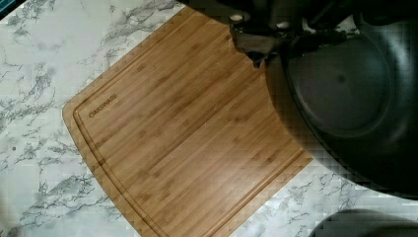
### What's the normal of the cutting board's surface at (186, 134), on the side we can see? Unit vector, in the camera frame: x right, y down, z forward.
[-0.10, -0.16, -0.98]

